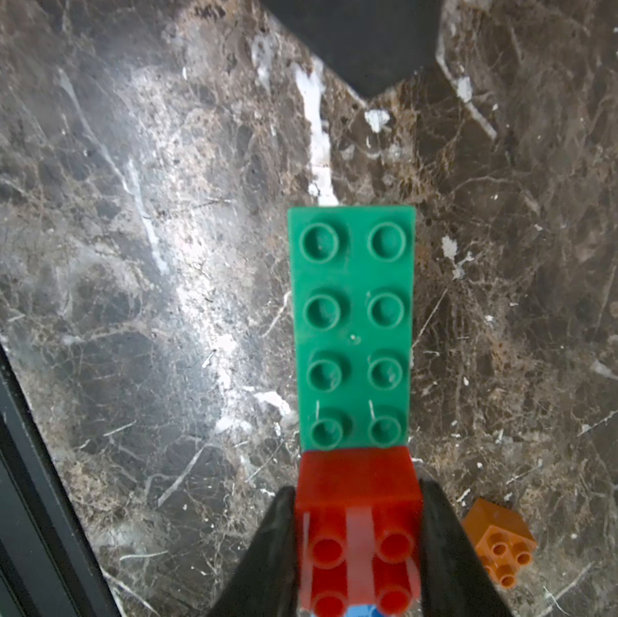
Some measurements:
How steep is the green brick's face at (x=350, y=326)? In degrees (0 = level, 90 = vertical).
1 deg
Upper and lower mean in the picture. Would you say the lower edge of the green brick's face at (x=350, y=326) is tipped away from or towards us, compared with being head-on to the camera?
away
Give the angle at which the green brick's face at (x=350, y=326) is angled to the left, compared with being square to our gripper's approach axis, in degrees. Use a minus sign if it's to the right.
-5
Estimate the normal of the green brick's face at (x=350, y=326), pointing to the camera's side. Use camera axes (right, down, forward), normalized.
x=-0.05, y=0.25, z=-0.97
